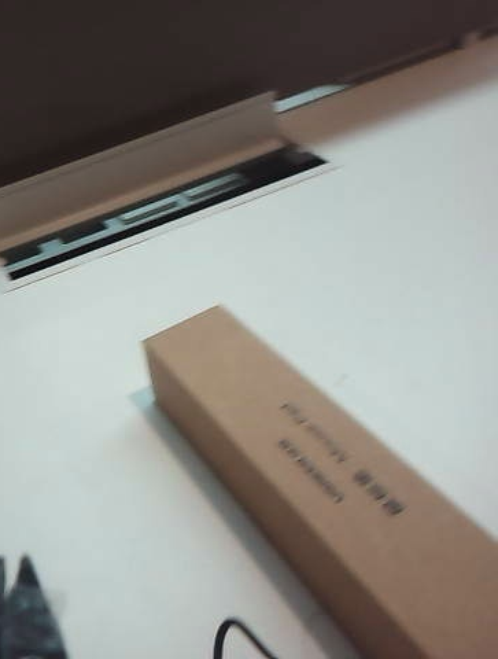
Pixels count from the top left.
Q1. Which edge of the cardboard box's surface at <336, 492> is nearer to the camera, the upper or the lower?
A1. the lower edge

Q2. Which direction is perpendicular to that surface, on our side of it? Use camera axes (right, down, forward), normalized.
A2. [-0.03, -0.75, -0.66]

